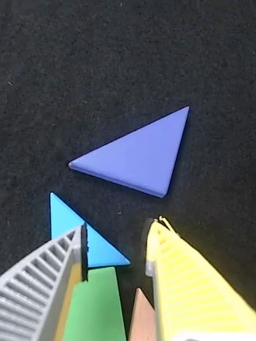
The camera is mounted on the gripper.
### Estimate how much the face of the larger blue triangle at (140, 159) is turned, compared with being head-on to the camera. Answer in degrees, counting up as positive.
18

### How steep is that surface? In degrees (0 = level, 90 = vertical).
1 degree

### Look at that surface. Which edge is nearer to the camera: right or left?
the left edge

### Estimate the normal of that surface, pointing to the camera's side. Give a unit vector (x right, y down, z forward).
x=0.13, y=-0.27, z=-0.95

